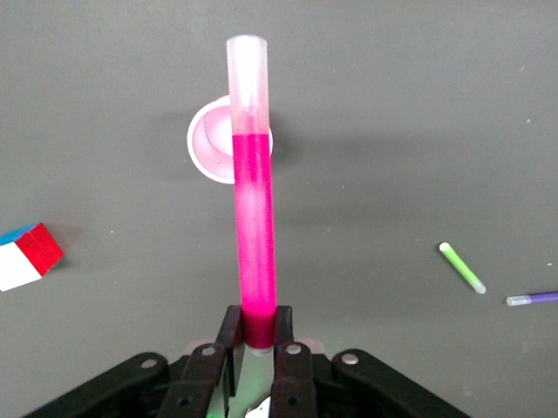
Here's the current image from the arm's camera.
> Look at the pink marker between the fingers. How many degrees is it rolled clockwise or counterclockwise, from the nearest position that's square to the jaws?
counterclockwise by 1 deg
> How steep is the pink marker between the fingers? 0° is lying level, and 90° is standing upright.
15 deg
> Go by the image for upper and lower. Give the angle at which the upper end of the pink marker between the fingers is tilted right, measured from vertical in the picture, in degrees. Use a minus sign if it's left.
-3
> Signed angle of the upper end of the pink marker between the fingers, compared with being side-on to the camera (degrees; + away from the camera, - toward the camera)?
-8
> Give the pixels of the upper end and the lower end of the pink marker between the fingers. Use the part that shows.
(244, 35) and (263, 349)
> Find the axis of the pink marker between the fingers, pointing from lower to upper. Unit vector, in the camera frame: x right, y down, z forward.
(-0.05, -0.99, -0.15)
